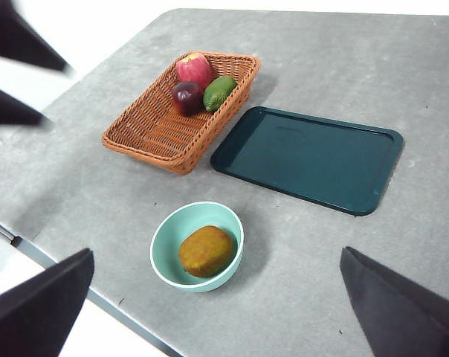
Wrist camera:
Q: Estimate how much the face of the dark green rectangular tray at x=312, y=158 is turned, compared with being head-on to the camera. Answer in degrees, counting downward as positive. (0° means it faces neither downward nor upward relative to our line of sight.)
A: -43
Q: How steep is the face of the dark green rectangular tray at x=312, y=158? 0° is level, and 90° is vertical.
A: 0°
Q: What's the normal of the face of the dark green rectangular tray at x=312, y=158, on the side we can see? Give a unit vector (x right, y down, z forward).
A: (-0.23, -0.64, -0.74)
